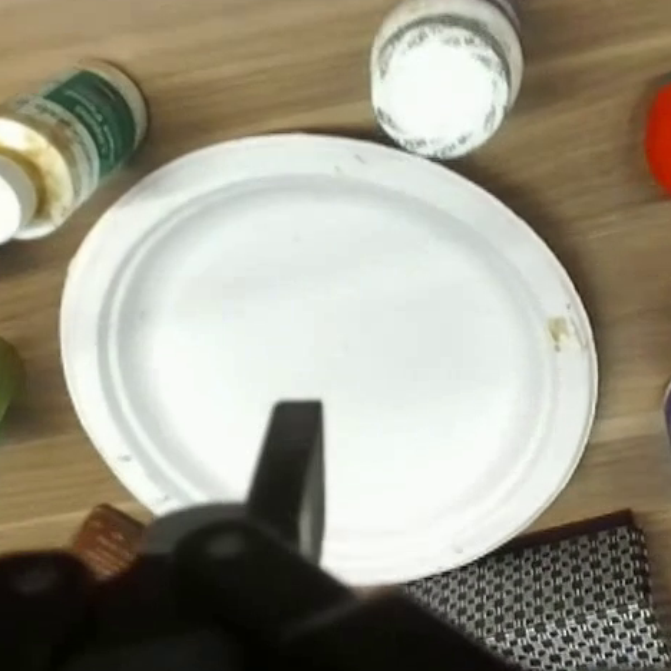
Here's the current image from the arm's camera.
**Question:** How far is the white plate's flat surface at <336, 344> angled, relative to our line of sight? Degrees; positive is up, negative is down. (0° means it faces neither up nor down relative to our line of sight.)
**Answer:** -31

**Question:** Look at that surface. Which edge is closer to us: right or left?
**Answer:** right

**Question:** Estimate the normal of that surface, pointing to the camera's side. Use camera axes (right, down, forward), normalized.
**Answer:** x=-0.16, y=0.50, z=-0.85

